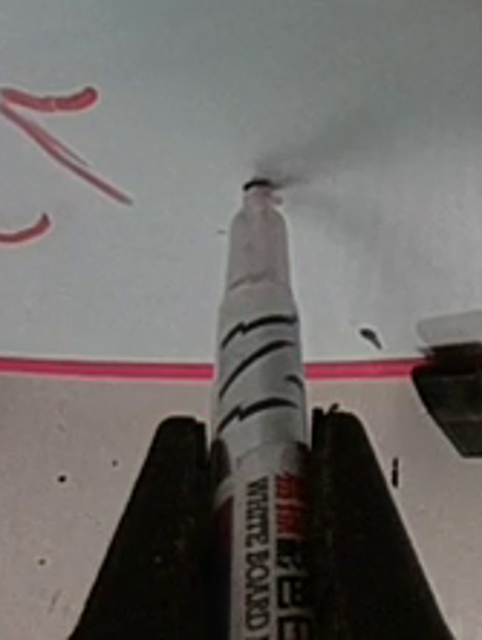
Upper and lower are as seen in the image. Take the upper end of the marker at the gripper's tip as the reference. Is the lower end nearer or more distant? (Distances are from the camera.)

Nearer.

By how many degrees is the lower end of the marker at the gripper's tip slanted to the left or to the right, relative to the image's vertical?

To the right by 1°.

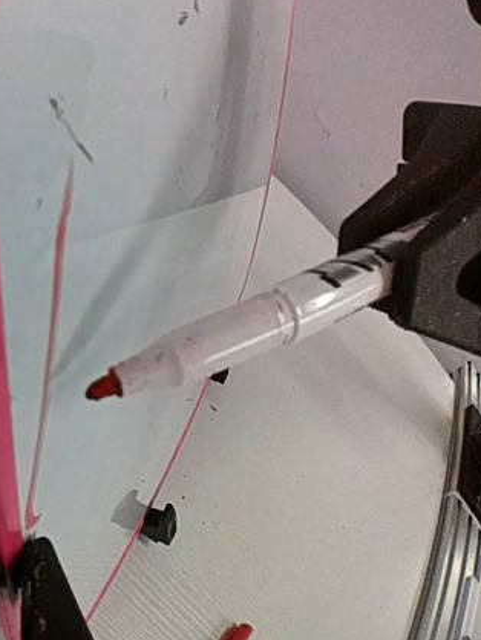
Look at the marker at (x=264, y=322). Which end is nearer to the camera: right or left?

The left end.

